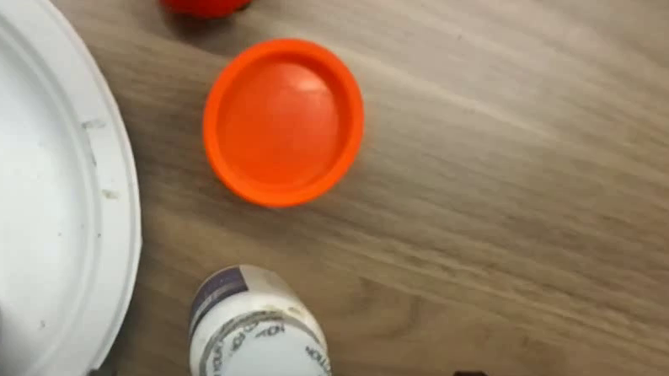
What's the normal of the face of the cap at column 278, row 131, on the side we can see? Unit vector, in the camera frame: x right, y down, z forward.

(0.23, 0.08, -0.97)

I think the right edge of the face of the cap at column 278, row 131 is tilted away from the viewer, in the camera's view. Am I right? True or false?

true

